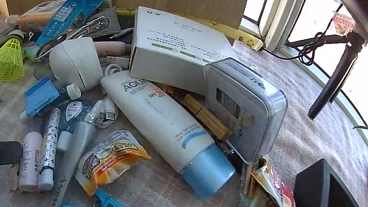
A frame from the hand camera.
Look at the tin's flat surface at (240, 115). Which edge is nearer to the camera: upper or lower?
upper
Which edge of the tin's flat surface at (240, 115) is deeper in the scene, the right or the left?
left
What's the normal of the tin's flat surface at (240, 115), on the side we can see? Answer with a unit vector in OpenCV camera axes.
(-0.83, 0.40, -0.39)
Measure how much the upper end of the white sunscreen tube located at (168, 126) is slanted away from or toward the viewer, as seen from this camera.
away by 23 degrees
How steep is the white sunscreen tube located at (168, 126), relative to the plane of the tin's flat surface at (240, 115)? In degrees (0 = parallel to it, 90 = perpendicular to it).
10 degrees
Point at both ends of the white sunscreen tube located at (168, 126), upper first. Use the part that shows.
(109, 72) and (220, 187)
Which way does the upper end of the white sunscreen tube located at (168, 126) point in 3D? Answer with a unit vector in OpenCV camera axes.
(-0.69, -0.64, 0.35)
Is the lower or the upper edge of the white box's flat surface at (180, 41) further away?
upper
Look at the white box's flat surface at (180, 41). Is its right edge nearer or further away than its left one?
further away
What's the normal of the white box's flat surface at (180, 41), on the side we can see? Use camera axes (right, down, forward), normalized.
(0.41, -0.64, -0.65)
